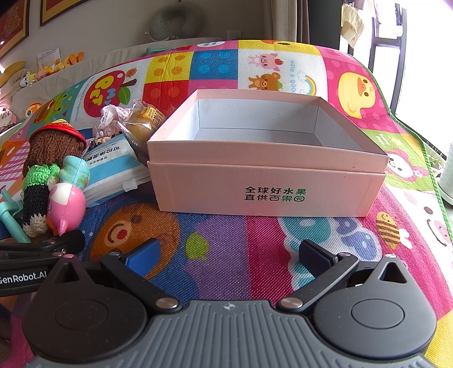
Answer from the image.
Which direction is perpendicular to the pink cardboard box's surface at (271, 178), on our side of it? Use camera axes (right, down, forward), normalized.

x=-0.09, y=0.53, z=-0.84

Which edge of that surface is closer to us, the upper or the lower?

upper

